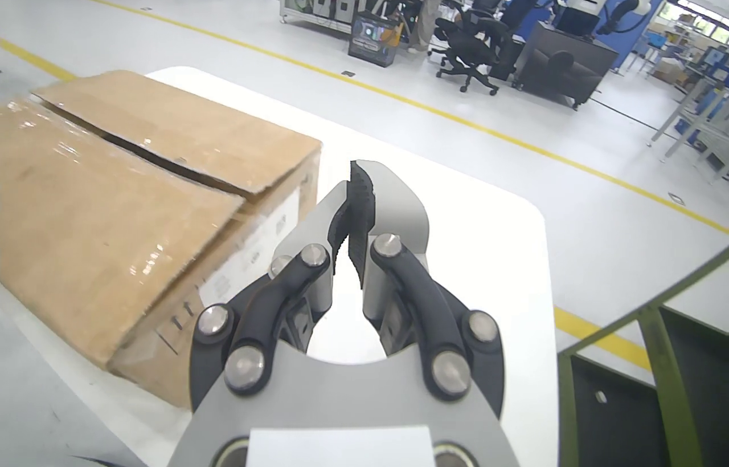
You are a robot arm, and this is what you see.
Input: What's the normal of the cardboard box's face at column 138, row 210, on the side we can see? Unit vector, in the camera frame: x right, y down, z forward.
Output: [0.19, -0.59, -0.78]
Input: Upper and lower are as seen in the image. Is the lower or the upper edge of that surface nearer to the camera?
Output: the lower edge
